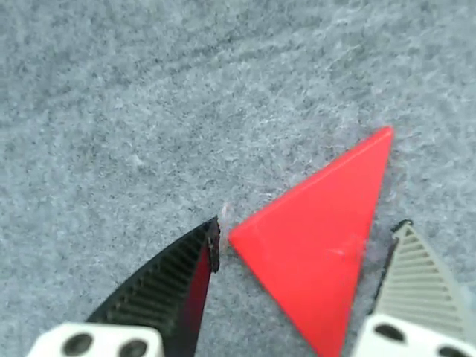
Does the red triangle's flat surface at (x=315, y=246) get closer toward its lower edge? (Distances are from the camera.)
no

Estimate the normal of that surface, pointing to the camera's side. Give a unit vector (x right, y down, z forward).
x=-0.18, y=0.26, z=-0.95

